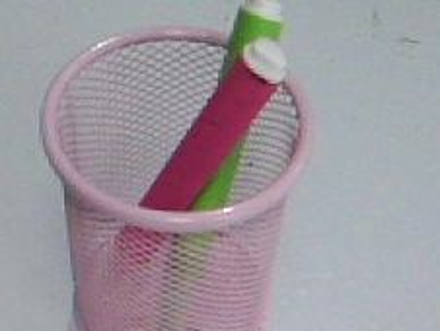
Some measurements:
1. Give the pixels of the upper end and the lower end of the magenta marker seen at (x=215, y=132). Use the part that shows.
(x=277, y=42) and (x=156, y=217)
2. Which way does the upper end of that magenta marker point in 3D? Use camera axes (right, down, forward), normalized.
(0.49, -0.64, -0.59)
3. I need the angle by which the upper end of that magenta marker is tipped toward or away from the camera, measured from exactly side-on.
toward by 36°
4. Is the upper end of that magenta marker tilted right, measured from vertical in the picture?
yes
